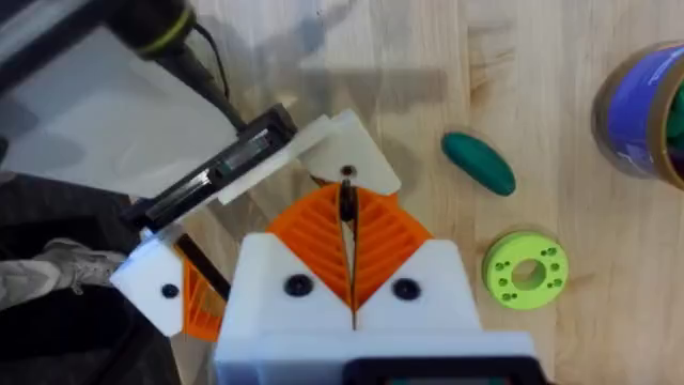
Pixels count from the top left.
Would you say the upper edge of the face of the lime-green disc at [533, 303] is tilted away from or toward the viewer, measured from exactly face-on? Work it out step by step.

Normal (right, down, forward): x=0.02, y=0.25, z=-0.97
Result: toward the viewer

